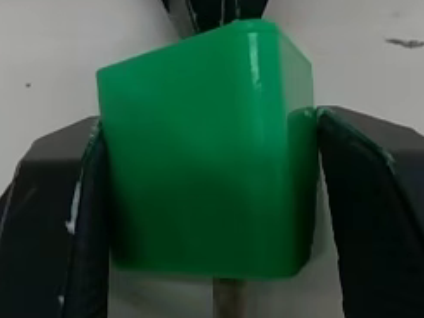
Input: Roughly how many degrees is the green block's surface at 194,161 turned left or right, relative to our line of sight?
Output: left by 37 degrees
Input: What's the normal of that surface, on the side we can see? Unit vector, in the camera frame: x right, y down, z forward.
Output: (-0.58, 0.08, -0.81)
